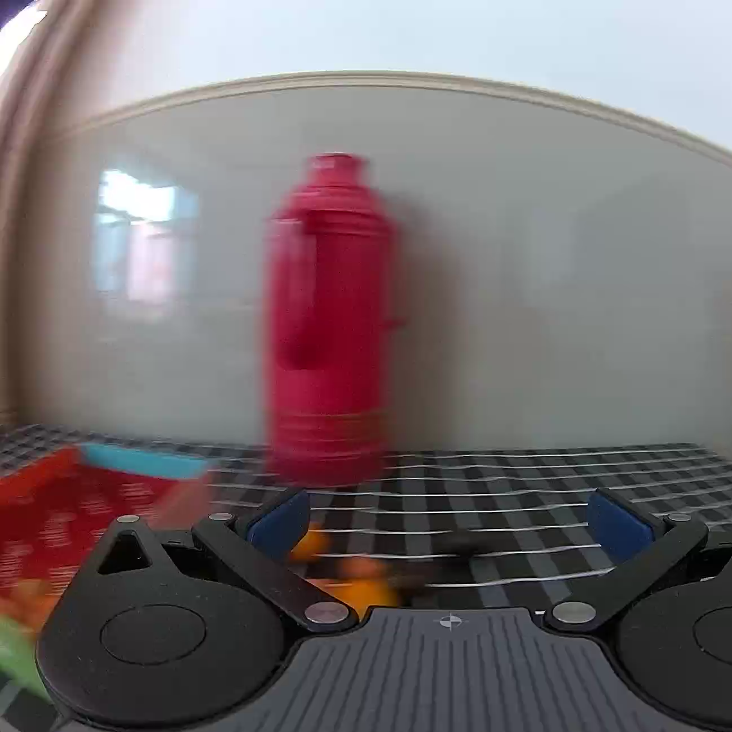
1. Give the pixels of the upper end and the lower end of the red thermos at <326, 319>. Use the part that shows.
<342, 153> and <325, 487>
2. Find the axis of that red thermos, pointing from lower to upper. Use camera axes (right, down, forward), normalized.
[0.04, -0.99, -0.15]
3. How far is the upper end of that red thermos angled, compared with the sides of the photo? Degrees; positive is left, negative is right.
-3
